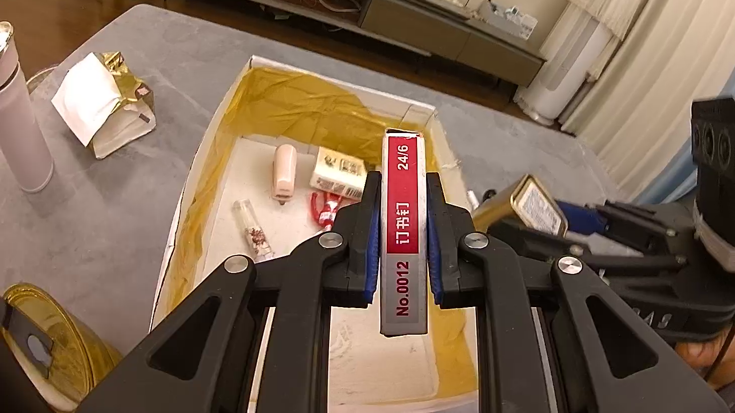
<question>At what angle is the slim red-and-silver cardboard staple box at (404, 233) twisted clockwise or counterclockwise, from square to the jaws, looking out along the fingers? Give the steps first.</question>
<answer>Ends: upper (404, 129); lower (403, 336)
Axis, lower to upper (right, down, forward): x=0.03, y=-0.99, z=0.10
Fingers: x=0.09, y=-0.57, z=0.82
Result: 0°.</answer>
